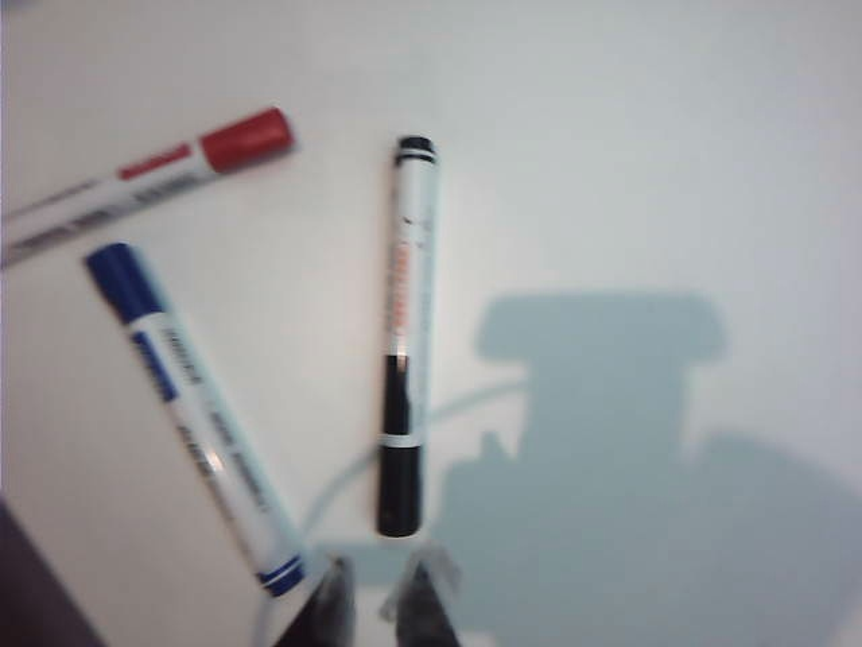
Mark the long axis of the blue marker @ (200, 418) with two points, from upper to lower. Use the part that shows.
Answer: (107, 246) and (291, 587)
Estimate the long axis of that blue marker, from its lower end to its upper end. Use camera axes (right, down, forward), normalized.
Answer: x=-0.50, y=-0.86, z=0.09
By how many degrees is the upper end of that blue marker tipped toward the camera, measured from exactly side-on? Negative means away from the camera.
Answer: -8
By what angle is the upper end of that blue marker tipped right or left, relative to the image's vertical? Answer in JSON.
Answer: {"direction": "left", "degrees": 28}
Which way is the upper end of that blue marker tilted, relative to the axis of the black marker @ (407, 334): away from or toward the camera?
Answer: Away
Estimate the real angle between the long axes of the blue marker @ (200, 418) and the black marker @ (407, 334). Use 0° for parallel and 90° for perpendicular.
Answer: 32 degrees
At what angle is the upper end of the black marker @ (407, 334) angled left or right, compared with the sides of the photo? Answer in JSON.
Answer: {"direction": "right", "degrees": 2}
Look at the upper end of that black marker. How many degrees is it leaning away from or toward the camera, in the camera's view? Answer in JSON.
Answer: {"direction": "away", "degrees": 4}
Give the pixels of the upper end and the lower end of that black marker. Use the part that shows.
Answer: (415, 136) and (398, 536)
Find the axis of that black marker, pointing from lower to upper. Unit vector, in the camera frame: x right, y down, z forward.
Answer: x=0.04, y=-1.00, z=0.08
